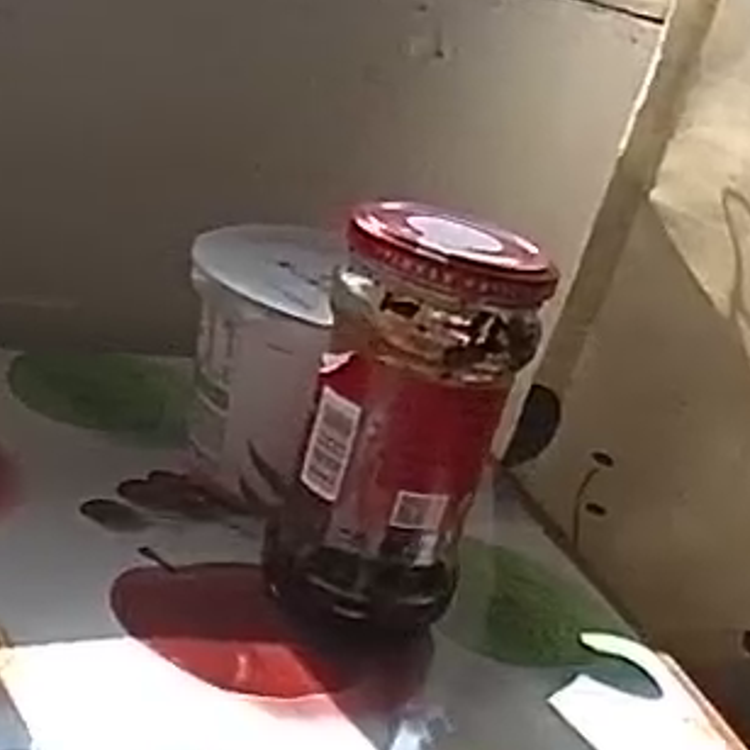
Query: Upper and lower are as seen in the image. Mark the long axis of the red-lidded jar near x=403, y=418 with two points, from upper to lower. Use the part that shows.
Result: x=465, y=216 and x=339, y=622
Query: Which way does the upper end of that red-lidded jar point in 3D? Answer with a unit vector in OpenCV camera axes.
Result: [0.27, -0.91, -0.33]
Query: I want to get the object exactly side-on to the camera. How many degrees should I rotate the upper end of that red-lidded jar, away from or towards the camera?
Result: Turn it 21 degrees away from the camera
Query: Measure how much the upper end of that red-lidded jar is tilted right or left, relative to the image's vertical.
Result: 17 degrees right
